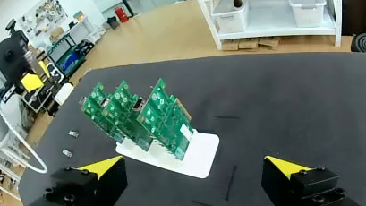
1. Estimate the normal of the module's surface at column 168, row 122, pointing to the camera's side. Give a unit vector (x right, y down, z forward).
x=0.84, y=0.05, z=-0.54
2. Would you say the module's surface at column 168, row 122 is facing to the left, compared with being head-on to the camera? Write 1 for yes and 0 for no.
0
